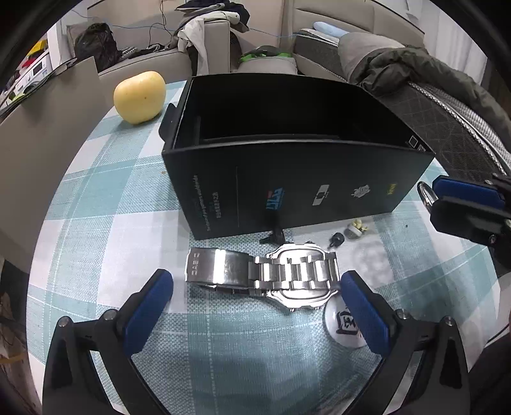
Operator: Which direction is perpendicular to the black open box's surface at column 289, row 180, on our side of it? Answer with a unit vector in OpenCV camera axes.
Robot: [0.19, 0.79, -0.59]
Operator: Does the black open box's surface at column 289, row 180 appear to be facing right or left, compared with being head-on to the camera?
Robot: right
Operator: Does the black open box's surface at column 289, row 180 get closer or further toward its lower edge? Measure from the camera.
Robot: further
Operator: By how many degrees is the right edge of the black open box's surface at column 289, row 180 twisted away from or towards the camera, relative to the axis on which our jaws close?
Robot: away from the camera by 11 deg
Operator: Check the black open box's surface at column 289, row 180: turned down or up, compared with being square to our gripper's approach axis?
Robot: down
